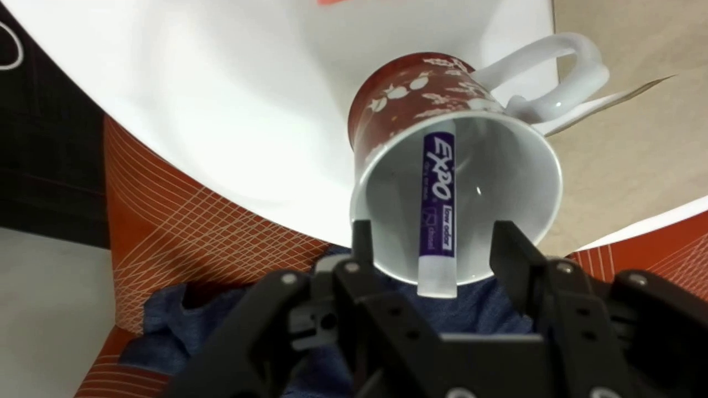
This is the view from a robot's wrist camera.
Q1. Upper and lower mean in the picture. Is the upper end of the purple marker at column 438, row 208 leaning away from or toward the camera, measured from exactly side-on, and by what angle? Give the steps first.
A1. Ends: upper column 441, row 120; lower column 436, row 297
Axis, lower to upper (right, down, forward): [0.07, -0.97, 0.25]
Result: Away by 14 deg.

